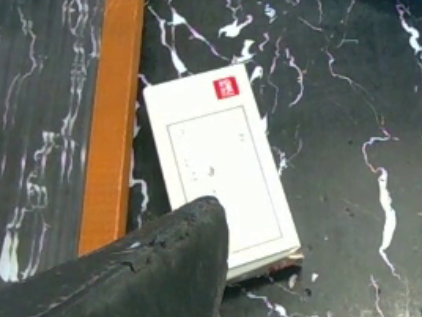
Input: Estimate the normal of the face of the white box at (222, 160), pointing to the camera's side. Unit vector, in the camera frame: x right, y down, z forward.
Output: x=-0.16, y=-0.39, z=-0.91
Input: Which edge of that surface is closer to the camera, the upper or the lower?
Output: lower
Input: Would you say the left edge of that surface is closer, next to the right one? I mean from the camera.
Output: no
